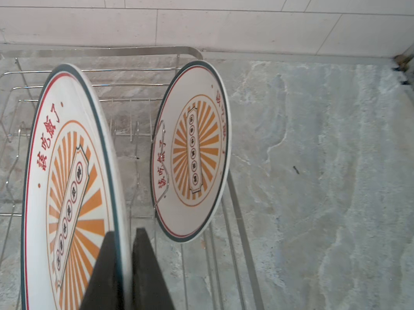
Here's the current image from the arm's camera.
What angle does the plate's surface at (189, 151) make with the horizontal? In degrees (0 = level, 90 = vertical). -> 70 degrees
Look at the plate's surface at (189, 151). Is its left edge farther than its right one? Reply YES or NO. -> YES
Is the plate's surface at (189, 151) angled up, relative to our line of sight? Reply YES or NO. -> YES
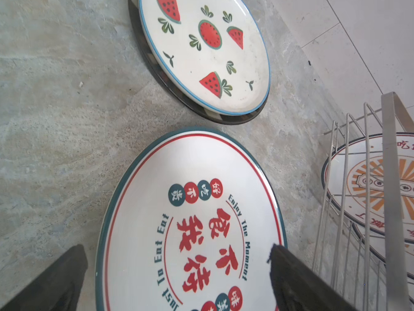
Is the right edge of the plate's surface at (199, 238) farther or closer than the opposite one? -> farther
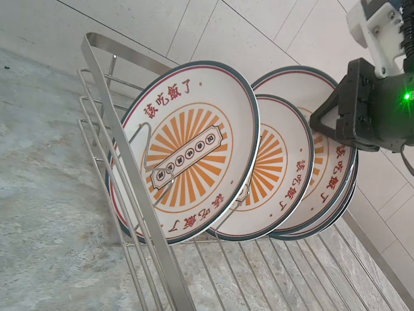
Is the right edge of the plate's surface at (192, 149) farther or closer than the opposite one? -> closer
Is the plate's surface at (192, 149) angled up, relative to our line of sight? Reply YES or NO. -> YES
